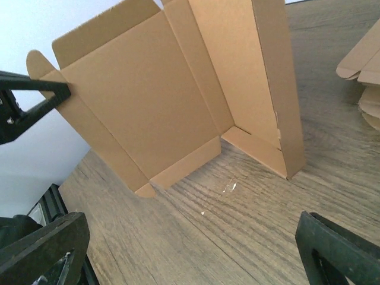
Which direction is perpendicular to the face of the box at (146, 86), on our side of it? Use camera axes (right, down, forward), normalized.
x=0.35, y=0.47, z=-0.81

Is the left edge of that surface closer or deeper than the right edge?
Closer.

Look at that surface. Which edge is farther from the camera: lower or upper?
Lower.

